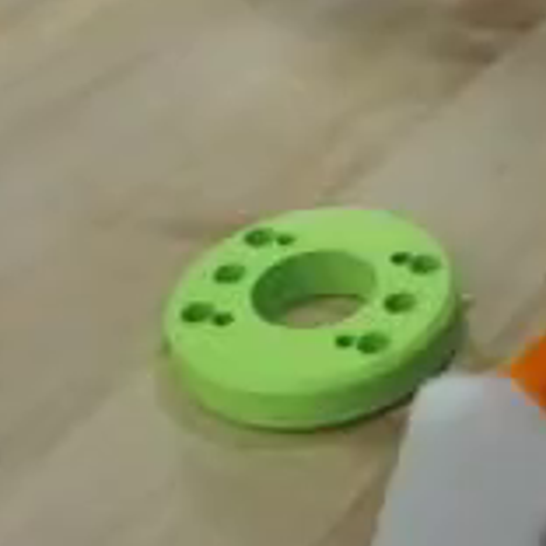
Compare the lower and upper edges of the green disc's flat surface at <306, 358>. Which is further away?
upper
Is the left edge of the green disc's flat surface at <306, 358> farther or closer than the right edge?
farther
